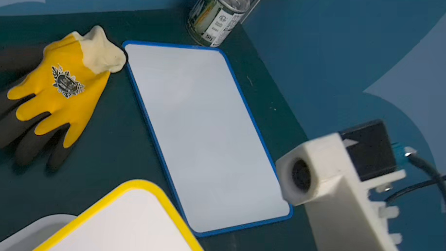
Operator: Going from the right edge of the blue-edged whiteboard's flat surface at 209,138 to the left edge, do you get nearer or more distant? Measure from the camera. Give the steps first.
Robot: Normal (right, down, forward): x=0.63, y=-0.55, z=-0.55
Result: Nearer.
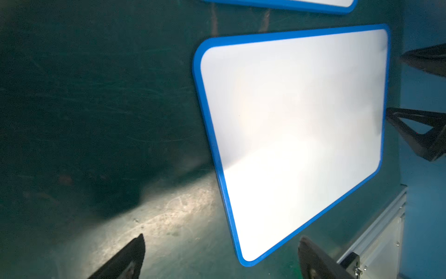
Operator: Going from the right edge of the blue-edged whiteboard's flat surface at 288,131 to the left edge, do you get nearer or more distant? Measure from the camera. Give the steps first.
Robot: Normal (right, down, forward): x=0.43, y=0.13, z=-0.89
Result: Nearer.
